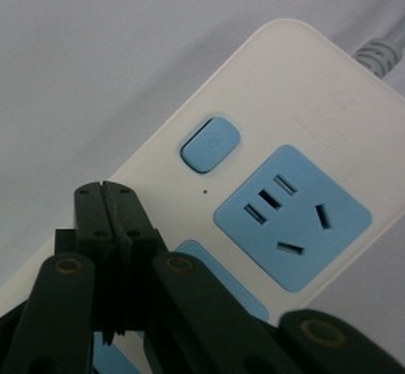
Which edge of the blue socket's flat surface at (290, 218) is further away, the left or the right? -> right
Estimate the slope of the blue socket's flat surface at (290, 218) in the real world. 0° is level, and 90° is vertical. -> 1°
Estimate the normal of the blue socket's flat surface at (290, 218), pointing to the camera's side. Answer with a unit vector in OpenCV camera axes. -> x=0.21, y=-0.07, z=-0.97
